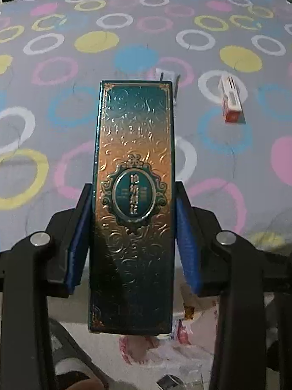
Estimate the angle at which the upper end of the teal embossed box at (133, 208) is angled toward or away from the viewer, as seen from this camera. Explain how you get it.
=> Ends: upper (137, 80); lower (129, 334)
Axis, lower to upper (right, down, forward): [0.02, -0.99, 0.12]
Result: 5 deg away
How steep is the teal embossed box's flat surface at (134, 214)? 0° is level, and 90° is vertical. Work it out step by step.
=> Normal (right, down, forward): [0.03, -0.12, -0.99]
Up: [0.05, -0.45, -0.89]
Result: 20 deg
